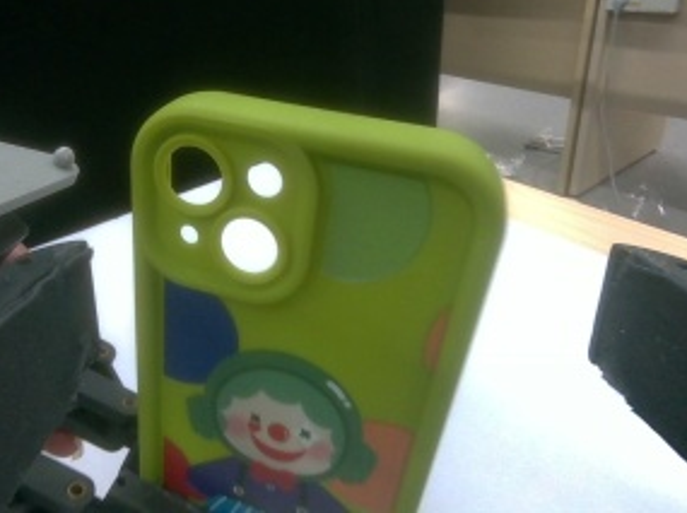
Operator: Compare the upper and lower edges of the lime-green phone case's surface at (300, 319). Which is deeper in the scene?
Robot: lower
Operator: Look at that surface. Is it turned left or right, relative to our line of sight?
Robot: left
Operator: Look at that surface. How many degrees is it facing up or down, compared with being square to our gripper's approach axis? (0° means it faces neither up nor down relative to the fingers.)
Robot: 6 deg down
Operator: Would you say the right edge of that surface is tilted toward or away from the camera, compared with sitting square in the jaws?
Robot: toward
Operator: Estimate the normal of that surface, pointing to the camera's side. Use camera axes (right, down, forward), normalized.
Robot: [-0.17, 0.44, -0.88]
